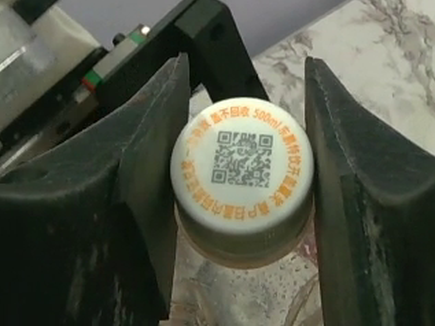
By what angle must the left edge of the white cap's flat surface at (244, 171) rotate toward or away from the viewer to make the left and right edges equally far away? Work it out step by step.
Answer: Normal (right, down, forward): (-0.09, -0.35, -0.93)
Result: turn it toward the viewer by 3°
